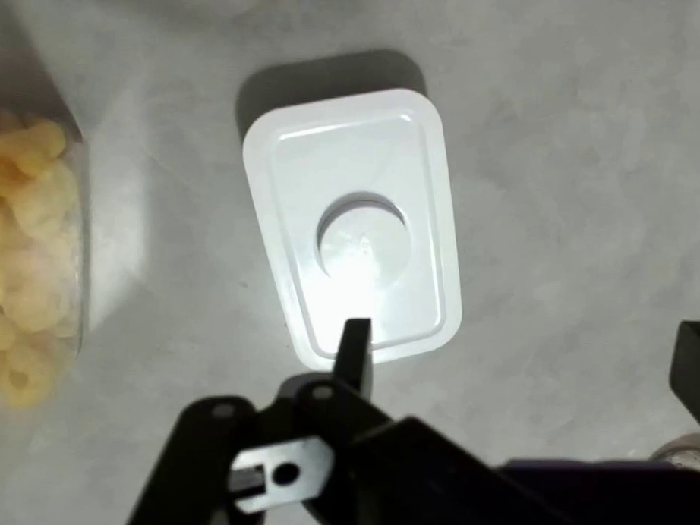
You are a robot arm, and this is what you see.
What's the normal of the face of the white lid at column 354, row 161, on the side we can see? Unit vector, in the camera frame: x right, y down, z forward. [0.03, 0.44, -0.90]
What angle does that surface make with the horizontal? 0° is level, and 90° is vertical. 4 degrees
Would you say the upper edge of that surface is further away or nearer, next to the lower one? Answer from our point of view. nearer
